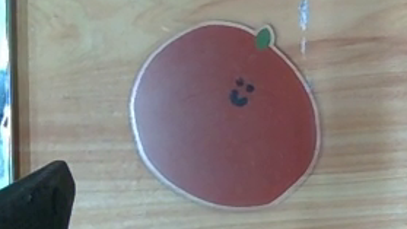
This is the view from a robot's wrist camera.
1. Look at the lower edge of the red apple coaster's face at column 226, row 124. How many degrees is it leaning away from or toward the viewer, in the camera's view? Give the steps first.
Normal (right, down, forward): [-0.18, 0.06, -0.98]
Result: 4 degrees away
